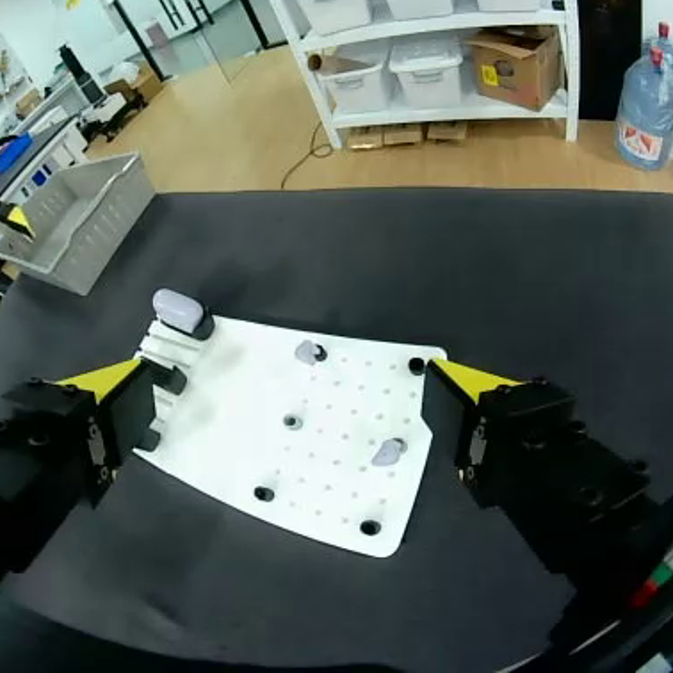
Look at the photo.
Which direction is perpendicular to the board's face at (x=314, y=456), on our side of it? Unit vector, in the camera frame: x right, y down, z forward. [-0.28, -0.44, -0.85]
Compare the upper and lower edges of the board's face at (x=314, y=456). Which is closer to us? lower
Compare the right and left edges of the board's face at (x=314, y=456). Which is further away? left
